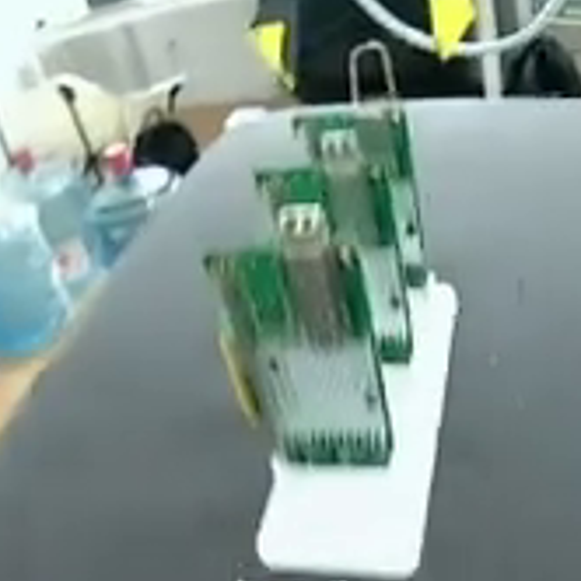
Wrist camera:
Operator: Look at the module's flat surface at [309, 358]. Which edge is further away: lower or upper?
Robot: Lower
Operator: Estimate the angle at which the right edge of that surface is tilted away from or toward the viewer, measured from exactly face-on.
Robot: Toward by 13 deg
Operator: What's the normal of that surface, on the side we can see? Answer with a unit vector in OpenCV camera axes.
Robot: [-0.21, 0.50, -0.84]
